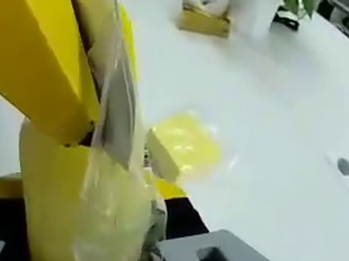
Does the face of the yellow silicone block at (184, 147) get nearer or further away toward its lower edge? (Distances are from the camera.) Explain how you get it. Normal (right, down, forward): (0.25, -0.63, -0.73)
Result: Nearer.
